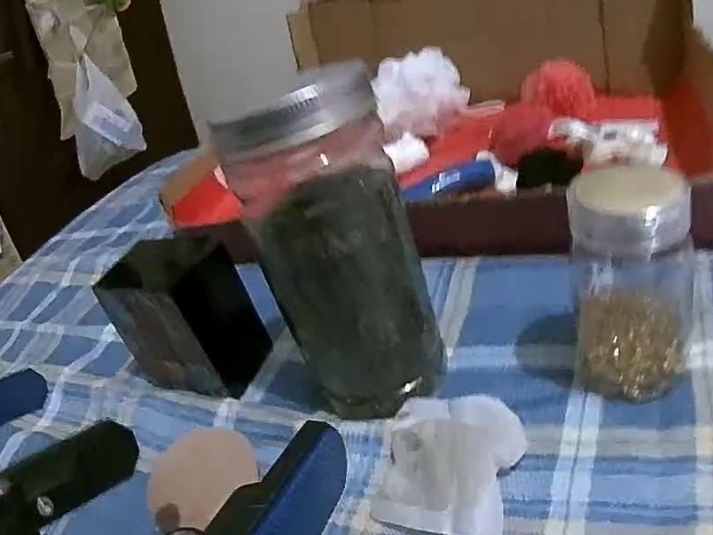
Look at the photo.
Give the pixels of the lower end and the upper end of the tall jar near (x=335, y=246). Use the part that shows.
(x=397, y=412) and (x=286, y=76)

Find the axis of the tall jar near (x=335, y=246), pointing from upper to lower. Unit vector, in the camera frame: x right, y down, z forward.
(0.28, 0.83, 0.49)

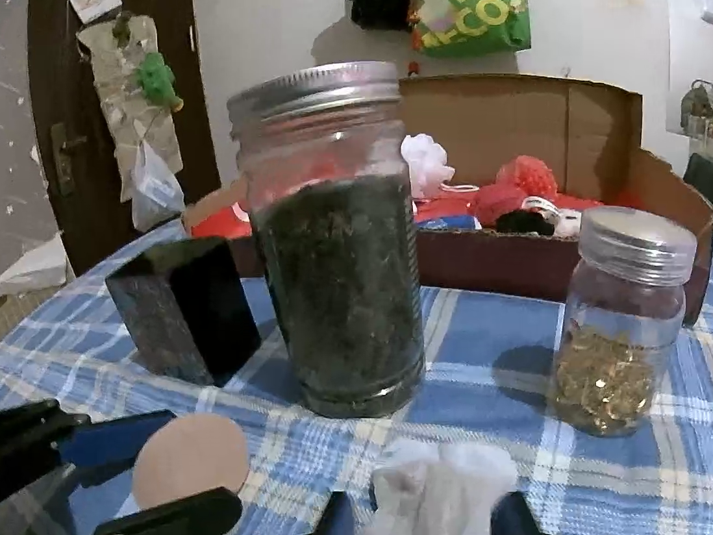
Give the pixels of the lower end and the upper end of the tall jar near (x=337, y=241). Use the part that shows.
(x=367, y=418) and (x=317, y=67)

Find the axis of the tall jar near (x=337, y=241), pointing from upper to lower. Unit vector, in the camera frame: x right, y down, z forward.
(0.13, 0.92, 0.38)

